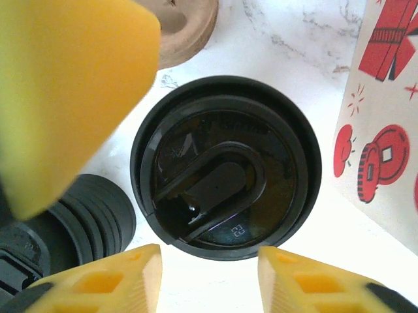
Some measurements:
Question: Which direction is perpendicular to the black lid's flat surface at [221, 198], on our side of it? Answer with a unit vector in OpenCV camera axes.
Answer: (-0.05, 0.09, -0.99)

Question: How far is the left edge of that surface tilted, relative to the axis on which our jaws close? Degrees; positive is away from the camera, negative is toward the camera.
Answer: 2

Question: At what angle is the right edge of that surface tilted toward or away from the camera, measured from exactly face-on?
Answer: 0°

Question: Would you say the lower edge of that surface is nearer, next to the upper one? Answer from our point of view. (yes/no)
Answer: no

